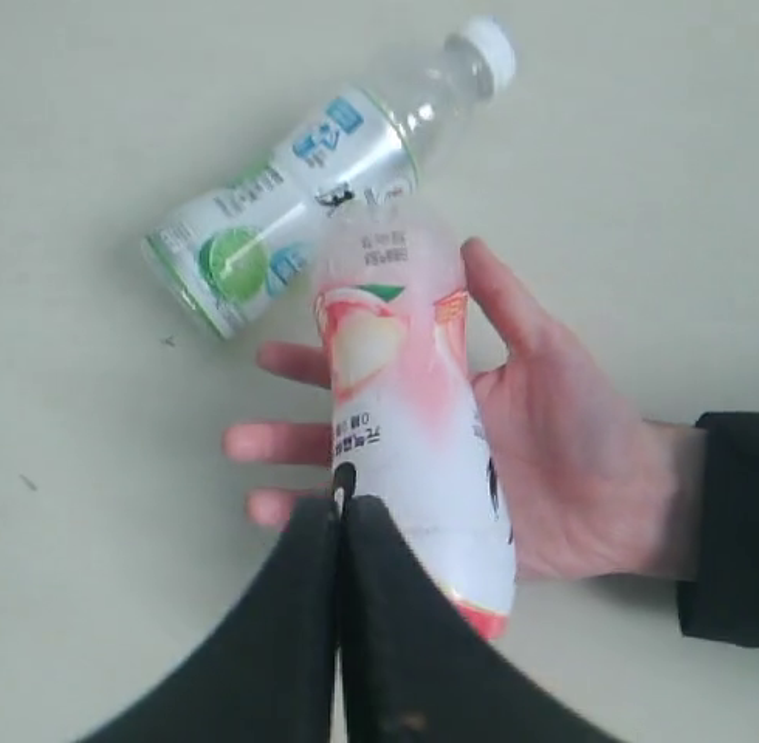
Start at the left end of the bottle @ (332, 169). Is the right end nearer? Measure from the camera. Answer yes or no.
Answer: No
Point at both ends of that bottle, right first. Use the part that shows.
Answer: (500, 28) and (178, 298)
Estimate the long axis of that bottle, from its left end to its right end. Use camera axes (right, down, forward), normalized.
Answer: x=0.72, y=-0.66, z=0.20
